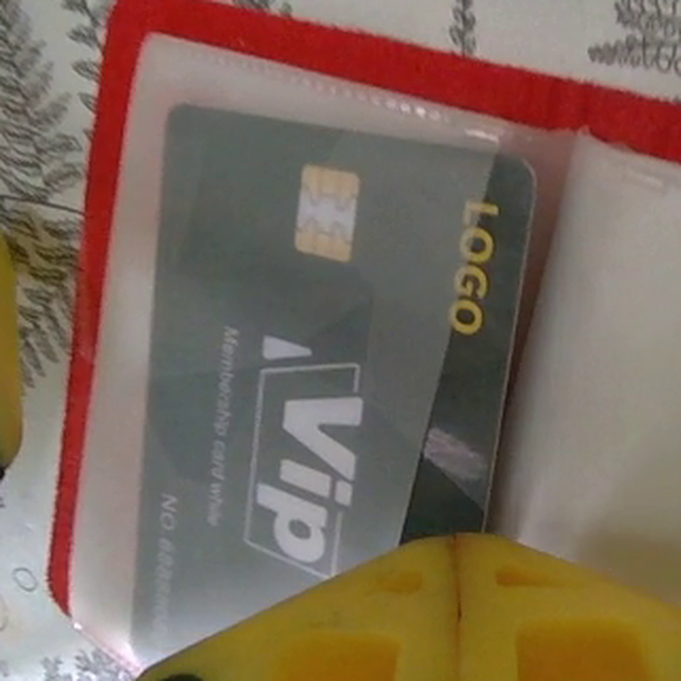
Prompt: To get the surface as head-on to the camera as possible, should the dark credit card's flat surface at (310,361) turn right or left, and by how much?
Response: turn it right by 36°

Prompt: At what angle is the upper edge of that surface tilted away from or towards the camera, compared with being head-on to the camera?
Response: towards the camera by 12°

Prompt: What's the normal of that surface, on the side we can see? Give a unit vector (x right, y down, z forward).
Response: [-0.55, 0.15, -0.82]

